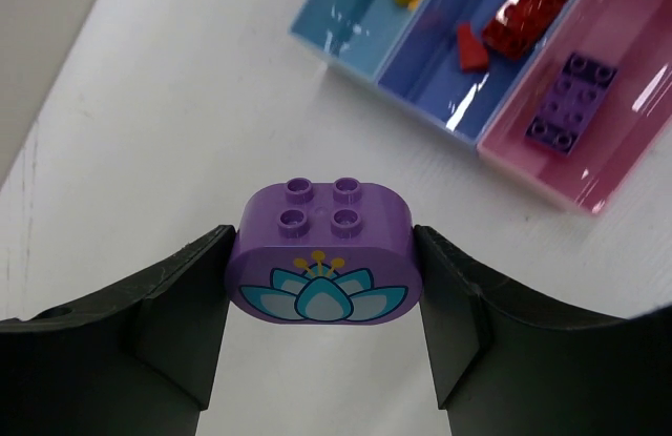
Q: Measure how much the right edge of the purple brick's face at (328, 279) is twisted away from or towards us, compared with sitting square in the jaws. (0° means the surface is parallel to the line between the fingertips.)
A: 1 degree towards us.
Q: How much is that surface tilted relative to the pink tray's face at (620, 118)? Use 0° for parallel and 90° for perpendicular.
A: 43 degrees.
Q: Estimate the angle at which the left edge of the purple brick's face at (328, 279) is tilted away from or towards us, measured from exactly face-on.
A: 4 degrees away from us.
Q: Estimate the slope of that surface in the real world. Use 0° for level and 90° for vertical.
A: 42 degrees.
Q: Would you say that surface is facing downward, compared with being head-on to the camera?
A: Yes.
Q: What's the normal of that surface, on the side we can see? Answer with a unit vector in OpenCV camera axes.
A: [-0.03, 0.65, -0.76]
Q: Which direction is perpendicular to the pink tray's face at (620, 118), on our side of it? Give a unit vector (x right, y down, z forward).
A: [-0.34, 0.01, -0.94]
